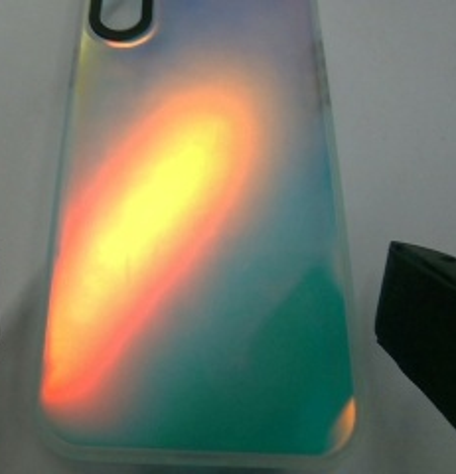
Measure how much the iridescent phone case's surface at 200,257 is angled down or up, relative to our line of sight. 16 degrees up.
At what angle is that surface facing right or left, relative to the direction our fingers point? 1 degree left.
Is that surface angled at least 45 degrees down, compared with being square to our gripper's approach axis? Nope.
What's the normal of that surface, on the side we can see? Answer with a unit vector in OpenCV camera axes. x=0.17, y=-0.31, z=-0.93
